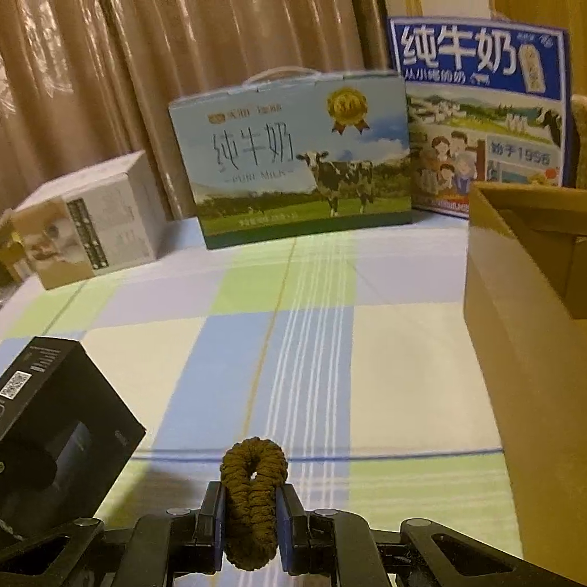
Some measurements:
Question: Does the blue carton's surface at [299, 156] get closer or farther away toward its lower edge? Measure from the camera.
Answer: farther away

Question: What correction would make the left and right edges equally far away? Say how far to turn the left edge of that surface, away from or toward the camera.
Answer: turn it 3° away from the camera

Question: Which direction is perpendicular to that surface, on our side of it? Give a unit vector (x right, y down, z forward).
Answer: (0.04, 0.53, -0.85)

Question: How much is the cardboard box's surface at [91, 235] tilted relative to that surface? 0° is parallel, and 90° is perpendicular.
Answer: 5°

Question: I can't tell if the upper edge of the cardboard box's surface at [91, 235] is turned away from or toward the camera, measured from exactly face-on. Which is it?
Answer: toward the camera

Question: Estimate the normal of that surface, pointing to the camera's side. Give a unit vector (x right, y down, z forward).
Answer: (0.12, 0.52, -0.85)

